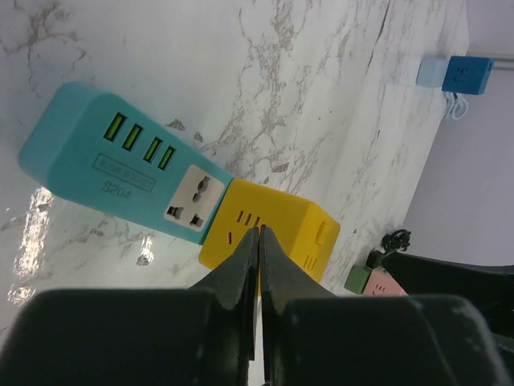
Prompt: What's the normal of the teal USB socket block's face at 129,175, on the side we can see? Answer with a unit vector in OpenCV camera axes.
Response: [0.76, 0.30, -0.58]

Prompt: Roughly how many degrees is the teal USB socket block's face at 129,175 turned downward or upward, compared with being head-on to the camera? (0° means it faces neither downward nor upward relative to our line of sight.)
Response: 17° down

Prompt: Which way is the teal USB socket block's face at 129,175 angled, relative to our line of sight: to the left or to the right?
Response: right

